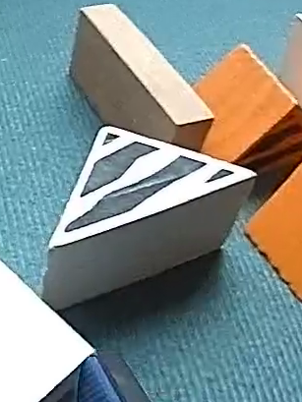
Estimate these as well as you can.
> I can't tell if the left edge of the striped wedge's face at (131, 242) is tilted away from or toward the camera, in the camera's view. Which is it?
Toward the camera
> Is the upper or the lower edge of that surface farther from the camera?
The lower edge
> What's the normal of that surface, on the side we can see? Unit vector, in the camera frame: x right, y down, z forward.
x=0.53, y=0.67, z=-0.52
